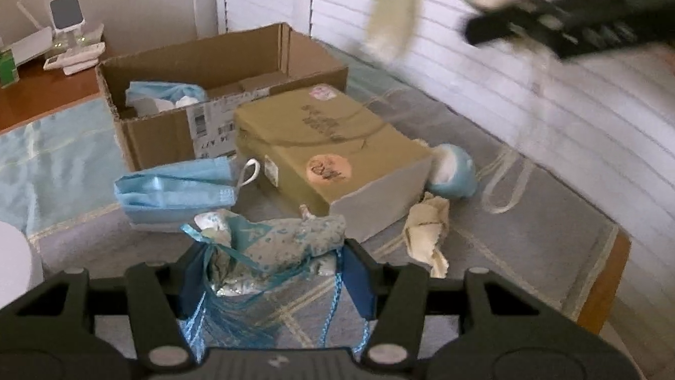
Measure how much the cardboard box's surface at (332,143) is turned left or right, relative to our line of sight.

right by 10°

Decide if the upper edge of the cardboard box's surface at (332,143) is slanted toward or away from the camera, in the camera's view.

away from the camera

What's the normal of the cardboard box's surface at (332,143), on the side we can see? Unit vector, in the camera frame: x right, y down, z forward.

x=0.12, y=-0.72, z=-0.69

